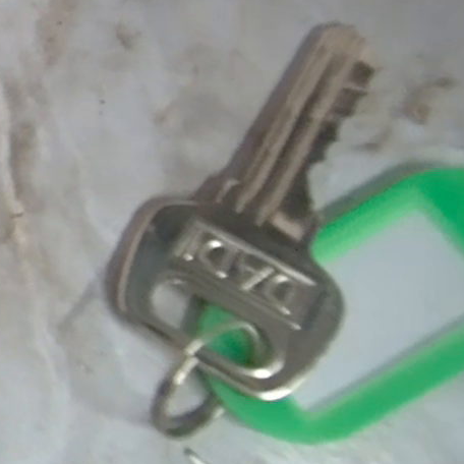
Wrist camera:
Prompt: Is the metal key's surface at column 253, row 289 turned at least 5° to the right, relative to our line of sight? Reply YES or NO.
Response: YES

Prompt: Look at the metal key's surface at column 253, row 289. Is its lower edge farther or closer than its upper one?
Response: Closer.

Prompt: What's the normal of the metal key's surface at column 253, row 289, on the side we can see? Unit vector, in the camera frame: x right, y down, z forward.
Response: [0.40, -0.20, -0.90]

